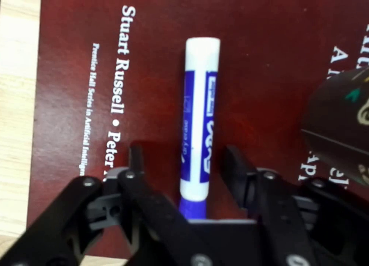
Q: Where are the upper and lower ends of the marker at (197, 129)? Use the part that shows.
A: (203, 37) and (192, 219)
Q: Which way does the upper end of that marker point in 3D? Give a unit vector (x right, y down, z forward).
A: [0.05, -0.98, -0.19]
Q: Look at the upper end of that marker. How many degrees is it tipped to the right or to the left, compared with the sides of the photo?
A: To the right by 3 deg
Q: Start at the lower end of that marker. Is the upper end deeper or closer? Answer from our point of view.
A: Closer
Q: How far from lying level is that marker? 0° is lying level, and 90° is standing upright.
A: 2 deg
